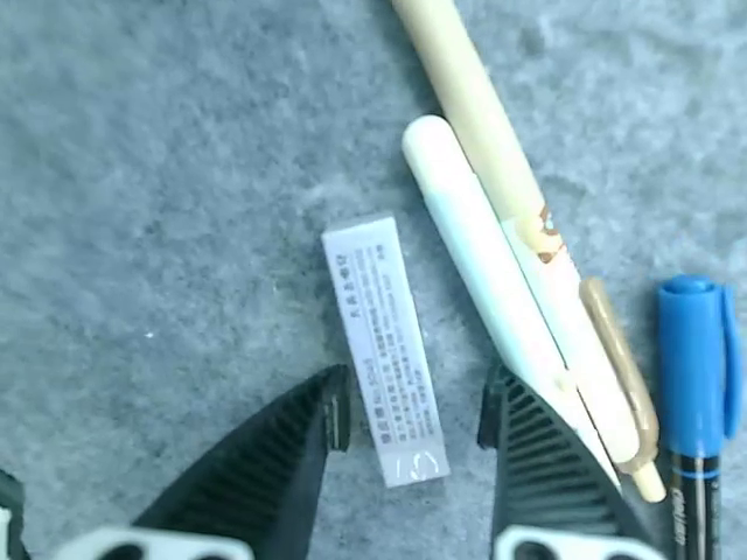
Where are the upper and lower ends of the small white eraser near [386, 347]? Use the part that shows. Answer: [356, 220] and [417, 483]
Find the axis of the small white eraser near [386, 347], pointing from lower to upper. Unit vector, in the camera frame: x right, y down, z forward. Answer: (-0.22, -0.95, -0.23)
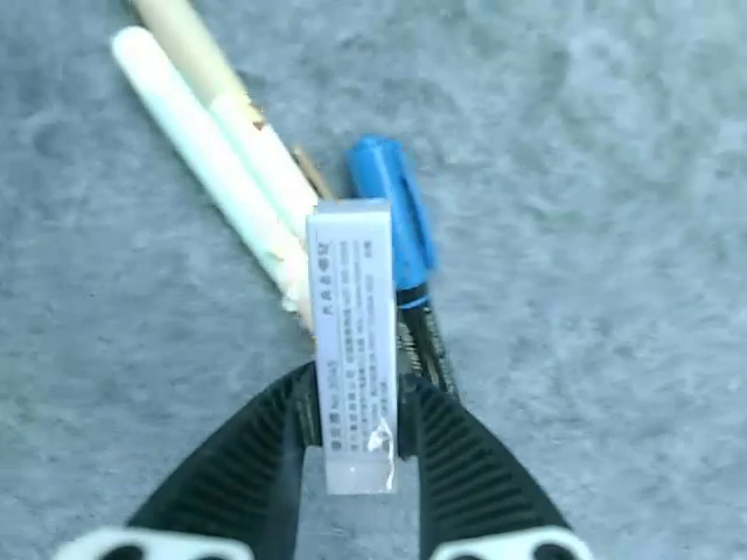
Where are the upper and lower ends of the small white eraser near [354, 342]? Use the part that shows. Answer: [346, 200] and [362, 494]
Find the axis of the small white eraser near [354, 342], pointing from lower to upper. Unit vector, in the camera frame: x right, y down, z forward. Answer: (-0.04, -0.94, -0.35)
